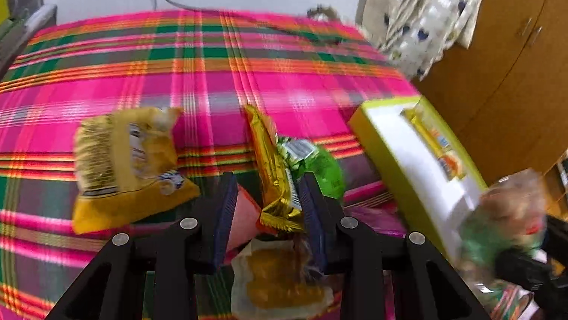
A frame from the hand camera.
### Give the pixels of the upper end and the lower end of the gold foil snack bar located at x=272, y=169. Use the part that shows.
x=256, y=102 and x=288, y=236

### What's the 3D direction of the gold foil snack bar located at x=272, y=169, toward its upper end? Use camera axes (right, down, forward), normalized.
x=-0.22, y=-0.74, z=0.64

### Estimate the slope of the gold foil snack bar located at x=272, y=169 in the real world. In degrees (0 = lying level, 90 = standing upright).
10 degrees.

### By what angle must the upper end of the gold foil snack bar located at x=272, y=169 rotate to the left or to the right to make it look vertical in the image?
Turn it to the right by 14 degrees.

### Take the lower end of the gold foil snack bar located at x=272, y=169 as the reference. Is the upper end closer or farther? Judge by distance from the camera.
Farther.

